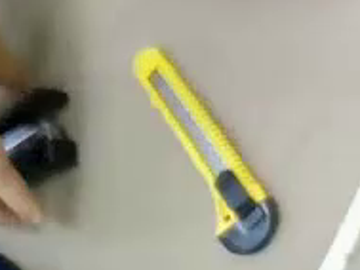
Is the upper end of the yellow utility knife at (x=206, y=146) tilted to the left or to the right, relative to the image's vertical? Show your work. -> Ends: upper (x=141, y=50); lower (x=268, y=245)
Result: Left
